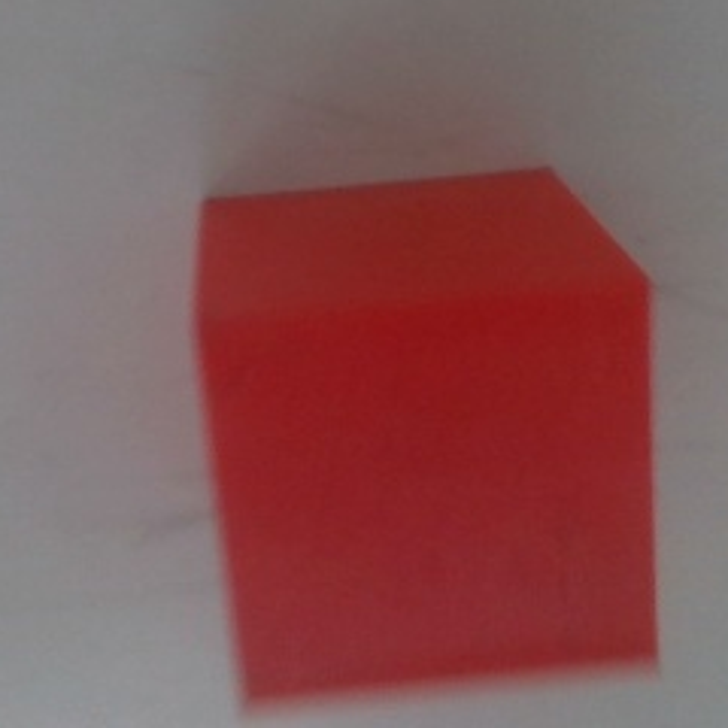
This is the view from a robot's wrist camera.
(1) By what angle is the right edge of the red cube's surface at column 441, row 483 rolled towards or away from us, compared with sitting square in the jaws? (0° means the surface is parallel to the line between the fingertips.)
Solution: 6° away
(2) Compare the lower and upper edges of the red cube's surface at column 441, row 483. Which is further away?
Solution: Lower
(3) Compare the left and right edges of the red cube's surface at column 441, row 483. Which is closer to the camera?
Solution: Left
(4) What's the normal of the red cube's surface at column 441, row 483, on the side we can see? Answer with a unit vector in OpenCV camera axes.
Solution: [0.13, 0.37, -0.92]
